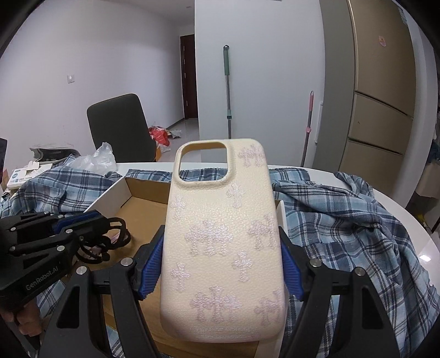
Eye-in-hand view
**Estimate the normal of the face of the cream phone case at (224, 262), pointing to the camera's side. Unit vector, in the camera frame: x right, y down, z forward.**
x=-0.05, y=-0.58, z=-0.81

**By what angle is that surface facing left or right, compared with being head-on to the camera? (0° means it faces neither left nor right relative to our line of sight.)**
2° left

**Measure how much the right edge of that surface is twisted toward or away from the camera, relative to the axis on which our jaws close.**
3° toward

